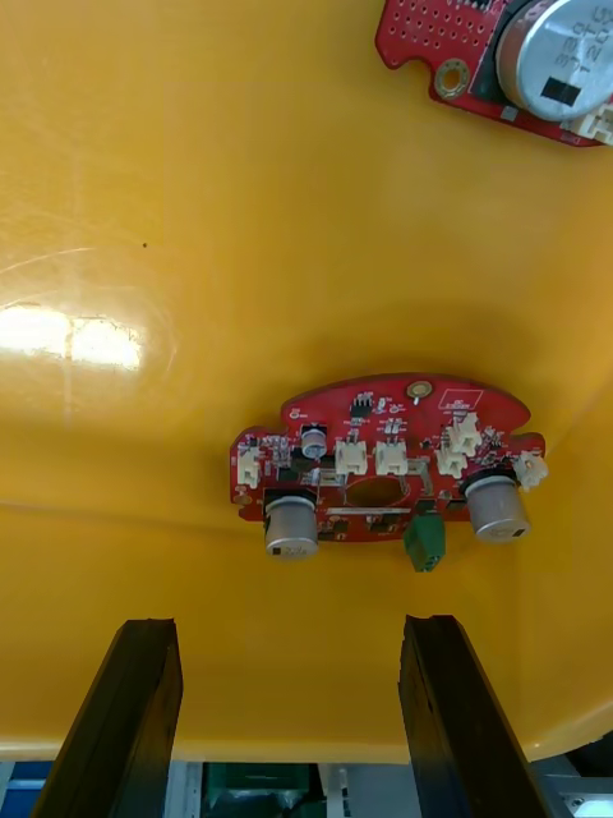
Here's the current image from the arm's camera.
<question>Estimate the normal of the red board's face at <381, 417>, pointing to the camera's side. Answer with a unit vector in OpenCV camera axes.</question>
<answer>x=0.05, y=0.77, z=-0.63</answer>
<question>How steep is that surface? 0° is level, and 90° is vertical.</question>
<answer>9°.</answer>
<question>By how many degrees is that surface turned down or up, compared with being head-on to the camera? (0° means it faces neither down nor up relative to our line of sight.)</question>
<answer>52° down.</answer>
